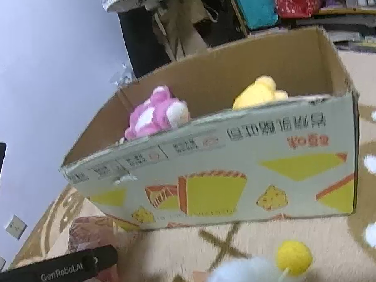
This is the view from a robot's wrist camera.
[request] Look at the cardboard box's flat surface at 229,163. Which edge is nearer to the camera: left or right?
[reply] right
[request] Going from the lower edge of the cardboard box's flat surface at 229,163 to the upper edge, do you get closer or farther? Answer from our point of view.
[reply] closer
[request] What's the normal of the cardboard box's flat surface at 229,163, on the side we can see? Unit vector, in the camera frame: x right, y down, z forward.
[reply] [-0.24, 0.66, -0.71]
